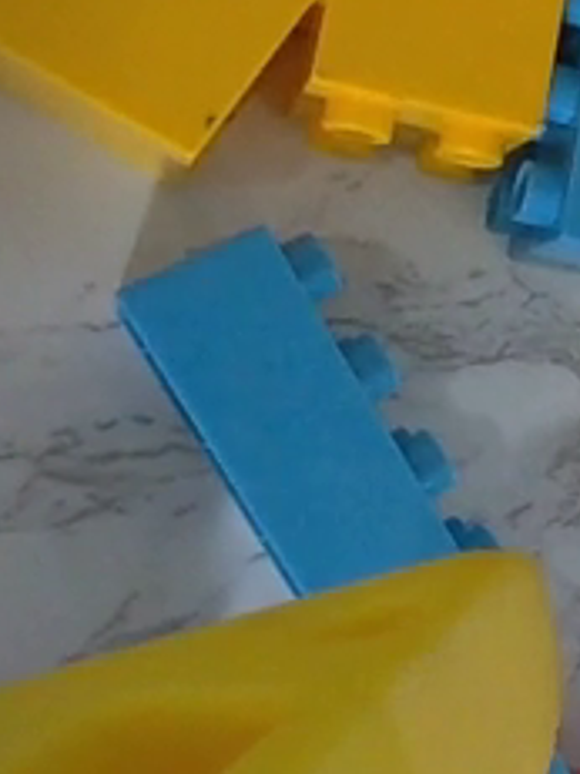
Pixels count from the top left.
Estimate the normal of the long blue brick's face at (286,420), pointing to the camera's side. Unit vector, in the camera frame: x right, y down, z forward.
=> x=0.10, y=0.00, z=-1.00
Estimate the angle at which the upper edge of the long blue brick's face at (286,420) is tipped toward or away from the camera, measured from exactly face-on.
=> 1° toward.
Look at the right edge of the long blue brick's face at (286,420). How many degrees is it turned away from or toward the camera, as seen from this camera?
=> 5° away.
